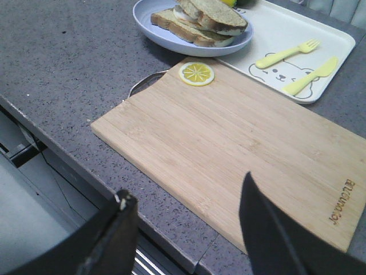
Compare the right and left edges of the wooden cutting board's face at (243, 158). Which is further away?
the right edge

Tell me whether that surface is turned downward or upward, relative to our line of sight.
upward

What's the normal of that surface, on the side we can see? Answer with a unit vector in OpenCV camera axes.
[0.07, -0.62, -0.78]

